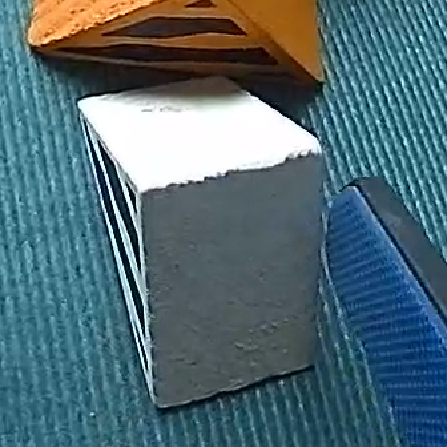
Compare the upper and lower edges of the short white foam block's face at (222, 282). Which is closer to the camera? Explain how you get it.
Normal (right, down, forward): (0.37, 0.39, -0.84)
Result: Upper

